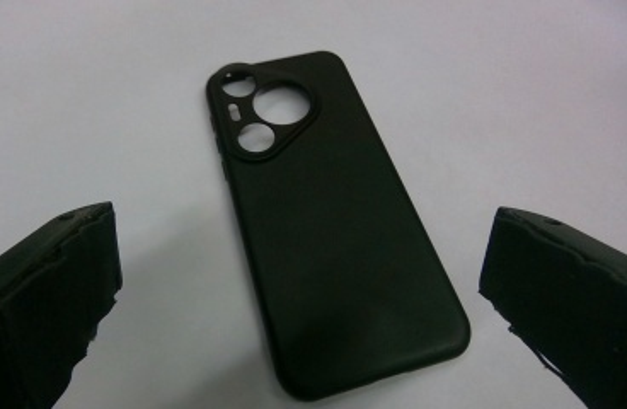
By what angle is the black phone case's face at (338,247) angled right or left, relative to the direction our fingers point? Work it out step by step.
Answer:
Normal (right, down, forward): (0.10, -0.44, -0.89)
Fingers: (-0.12, -0.30, 0.95)
Result: 1° left
